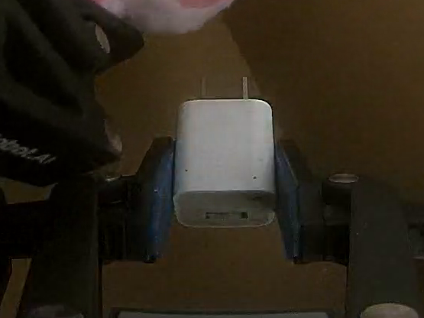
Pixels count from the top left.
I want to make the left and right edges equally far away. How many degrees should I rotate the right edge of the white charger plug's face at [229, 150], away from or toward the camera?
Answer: Turn it toward the camera by 3 degrees
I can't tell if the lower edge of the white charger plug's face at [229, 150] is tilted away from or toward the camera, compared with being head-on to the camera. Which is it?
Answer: Toward the camera
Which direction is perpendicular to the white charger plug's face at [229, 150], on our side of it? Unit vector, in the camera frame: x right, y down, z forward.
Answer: x=0.02, y=-0.42, z=-0.91
